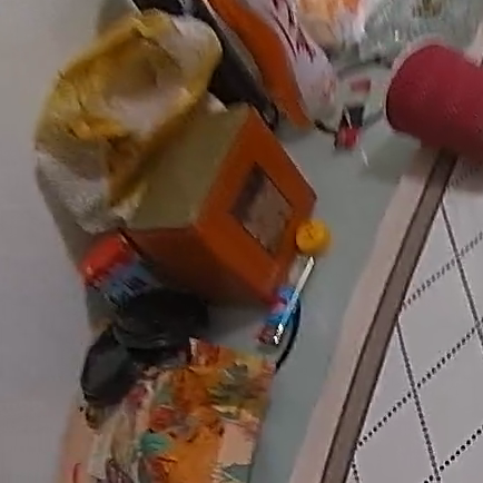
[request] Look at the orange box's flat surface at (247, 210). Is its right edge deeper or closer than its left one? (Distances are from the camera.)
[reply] deeper
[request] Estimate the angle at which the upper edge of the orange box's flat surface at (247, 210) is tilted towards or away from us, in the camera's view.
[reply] away from us by 2 degrees
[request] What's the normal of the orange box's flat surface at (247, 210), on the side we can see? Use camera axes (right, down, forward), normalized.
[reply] x=0.73, y=0.00, z=-0.68
